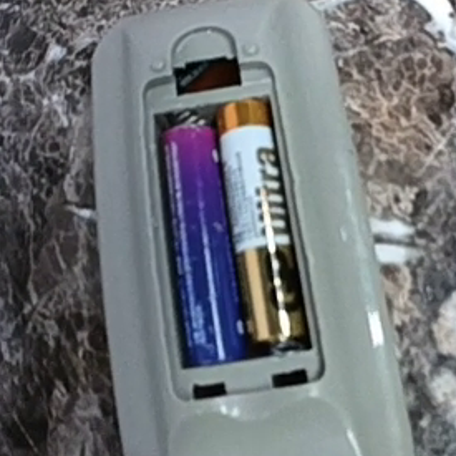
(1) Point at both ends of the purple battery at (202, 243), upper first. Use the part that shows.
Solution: (187, 123) and (221, 363)
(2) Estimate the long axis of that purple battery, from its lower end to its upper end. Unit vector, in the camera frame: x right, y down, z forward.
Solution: x=-0.14, y=-0.95, z=0.28
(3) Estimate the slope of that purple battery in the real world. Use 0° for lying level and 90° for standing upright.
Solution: 0 degrees
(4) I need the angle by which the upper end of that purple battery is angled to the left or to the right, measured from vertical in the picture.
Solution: left by 8 degrees
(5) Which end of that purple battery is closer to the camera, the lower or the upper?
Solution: lower
